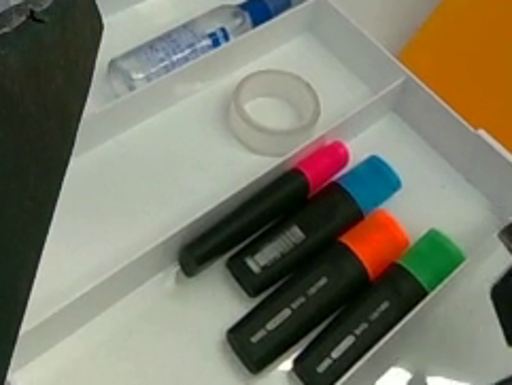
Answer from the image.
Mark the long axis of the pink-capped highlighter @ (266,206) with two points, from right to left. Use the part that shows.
(348,149) and (180,267)

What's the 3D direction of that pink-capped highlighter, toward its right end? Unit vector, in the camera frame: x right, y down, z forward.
[0.77, -0.50, 0.39]

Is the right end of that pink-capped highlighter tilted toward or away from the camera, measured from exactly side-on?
away

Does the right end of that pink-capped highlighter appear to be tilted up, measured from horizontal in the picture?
yes

